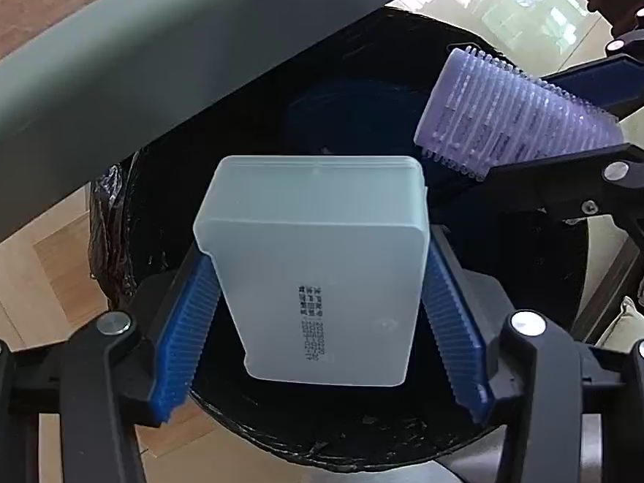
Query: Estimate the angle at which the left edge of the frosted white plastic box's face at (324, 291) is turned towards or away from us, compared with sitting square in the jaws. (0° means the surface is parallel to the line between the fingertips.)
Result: 5° away
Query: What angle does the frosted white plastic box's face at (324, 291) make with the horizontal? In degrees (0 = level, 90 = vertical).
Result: 52°
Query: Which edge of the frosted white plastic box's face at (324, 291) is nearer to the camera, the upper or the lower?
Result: Upper
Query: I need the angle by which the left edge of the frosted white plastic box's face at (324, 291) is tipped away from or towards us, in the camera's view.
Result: 6° away
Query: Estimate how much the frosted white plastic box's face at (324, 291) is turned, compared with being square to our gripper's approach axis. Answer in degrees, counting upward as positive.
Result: -14
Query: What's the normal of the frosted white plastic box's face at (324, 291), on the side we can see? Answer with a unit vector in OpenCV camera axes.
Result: [-0.07, 0.69, -0.72]
